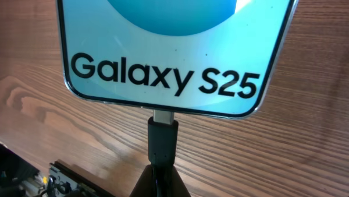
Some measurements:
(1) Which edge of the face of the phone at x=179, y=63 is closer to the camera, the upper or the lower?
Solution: Upper
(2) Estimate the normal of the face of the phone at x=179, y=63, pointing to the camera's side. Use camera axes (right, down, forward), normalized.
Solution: x=0.01, y=0.38, z=-0.93
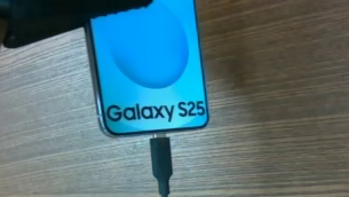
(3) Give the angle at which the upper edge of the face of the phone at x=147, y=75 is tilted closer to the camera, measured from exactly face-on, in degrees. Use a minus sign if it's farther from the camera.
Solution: -12
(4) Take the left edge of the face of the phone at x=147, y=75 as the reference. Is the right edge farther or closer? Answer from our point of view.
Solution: Farther
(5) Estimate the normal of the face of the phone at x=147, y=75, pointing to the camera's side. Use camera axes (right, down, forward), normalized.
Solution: x=0.27, y=-0.15, z=-0.95
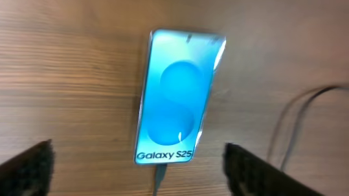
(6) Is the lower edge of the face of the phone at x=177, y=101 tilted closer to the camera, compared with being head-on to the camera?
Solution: Nope
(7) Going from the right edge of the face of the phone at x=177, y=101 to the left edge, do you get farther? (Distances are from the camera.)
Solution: Nope
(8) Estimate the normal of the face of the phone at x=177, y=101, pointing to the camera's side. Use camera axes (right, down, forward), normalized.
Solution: x=0.32, y=0.48, z=-0.82
